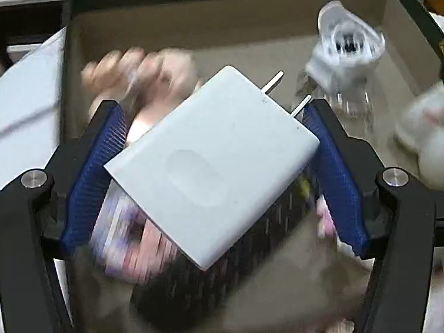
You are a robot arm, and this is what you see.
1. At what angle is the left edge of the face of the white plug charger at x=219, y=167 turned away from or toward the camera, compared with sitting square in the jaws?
Toward the camera by 7 degrees.
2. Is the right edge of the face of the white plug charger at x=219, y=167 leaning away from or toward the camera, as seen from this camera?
Away from the camera.
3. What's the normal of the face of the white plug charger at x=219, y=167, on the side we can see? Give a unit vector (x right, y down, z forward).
x=0.17, y=-0.21, z=-0.96
